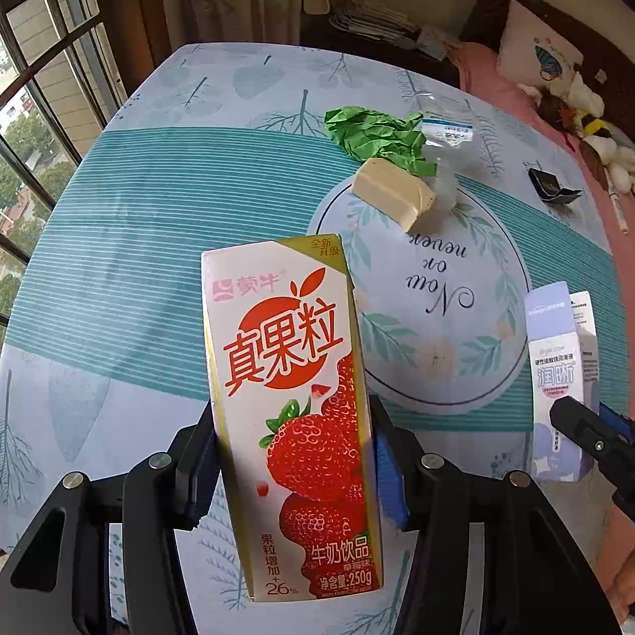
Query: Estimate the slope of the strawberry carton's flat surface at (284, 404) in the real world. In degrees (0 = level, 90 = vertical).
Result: 6 degrees
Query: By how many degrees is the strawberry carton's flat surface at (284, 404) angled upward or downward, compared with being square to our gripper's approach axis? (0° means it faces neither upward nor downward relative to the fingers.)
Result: 25 degrees up
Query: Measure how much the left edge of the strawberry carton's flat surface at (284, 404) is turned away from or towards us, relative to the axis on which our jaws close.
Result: 1 degree away
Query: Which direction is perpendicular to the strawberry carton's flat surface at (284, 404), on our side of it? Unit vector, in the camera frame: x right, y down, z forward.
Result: (0.07, -0.19, -0.98)
